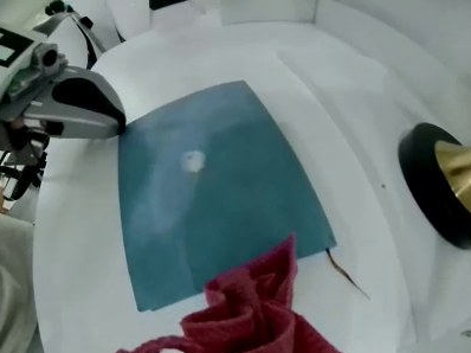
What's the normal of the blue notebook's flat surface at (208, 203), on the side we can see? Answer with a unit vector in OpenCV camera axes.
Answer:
[-0.12, -0.63, -0.77]
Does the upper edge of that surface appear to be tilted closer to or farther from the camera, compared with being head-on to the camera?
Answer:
Farther from the camera
